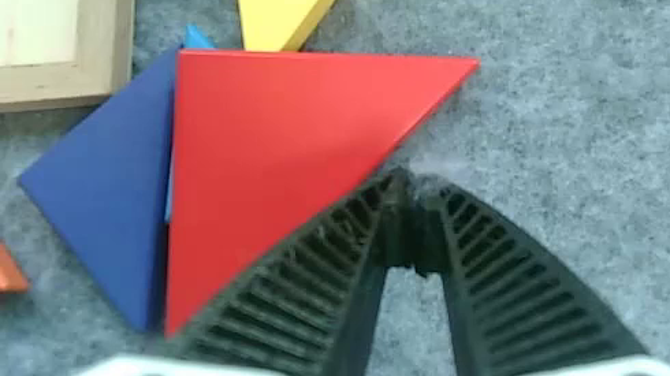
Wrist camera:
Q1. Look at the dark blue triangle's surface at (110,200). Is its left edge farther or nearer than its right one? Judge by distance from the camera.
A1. farther

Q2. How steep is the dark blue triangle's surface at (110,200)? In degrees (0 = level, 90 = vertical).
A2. 2 deg

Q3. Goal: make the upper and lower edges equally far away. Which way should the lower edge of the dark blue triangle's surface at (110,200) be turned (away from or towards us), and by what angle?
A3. turn it 6 deg away from us

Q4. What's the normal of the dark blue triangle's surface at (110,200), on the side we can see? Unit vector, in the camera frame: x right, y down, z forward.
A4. x=-0.16, y=-0.09, z=-0.98

